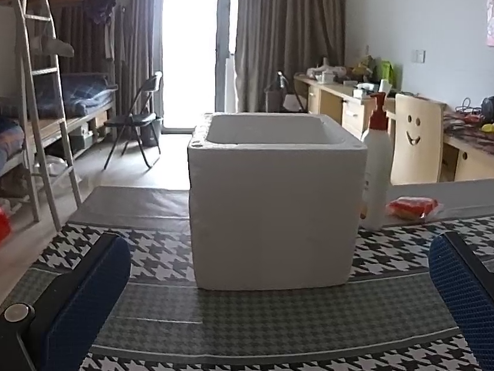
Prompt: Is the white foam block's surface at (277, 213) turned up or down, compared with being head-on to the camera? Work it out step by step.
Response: Normal (right, down, forward): [0.06, 0.39, -0.92]
Result: down

